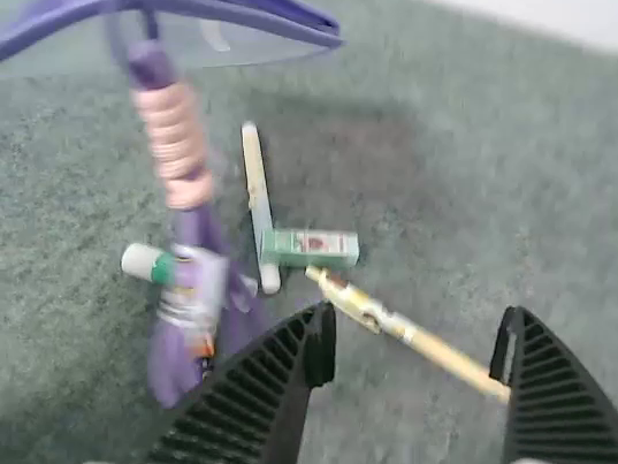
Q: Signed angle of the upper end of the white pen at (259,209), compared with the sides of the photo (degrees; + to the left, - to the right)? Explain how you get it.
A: Ends: upper (249,122); lower (268,294)
Result: 6
